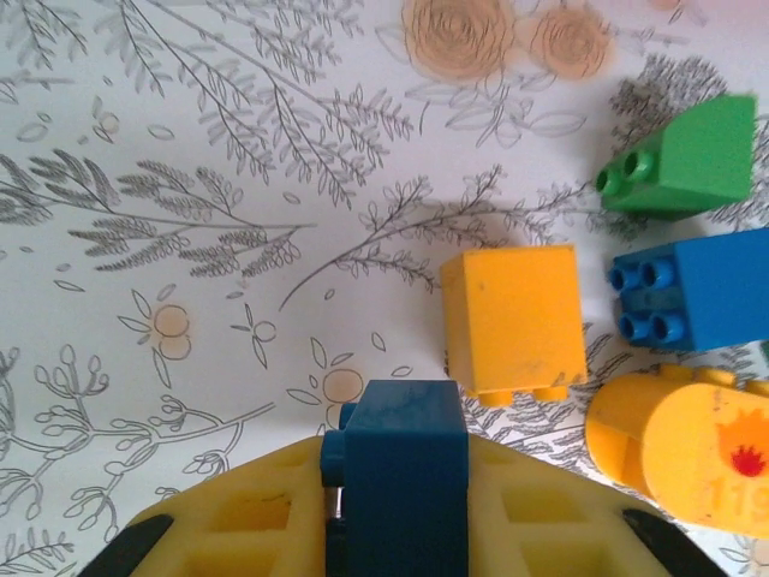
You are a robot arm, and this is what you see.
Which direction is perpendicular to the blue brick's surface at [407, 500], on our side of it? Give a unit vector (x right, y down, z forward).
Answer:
[-0.06, -0.01, -1.00]
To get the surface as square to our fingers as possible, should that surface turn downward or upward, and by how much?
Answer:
turn it 26° down
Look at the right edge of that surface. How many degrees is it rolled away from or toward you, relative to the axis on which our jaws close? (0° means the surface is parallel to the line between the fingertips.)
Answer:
2° toward
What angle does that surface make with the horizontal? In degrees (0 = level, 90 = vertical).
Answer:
9°
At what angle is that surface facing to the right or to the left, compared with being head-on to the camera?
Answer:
1° left
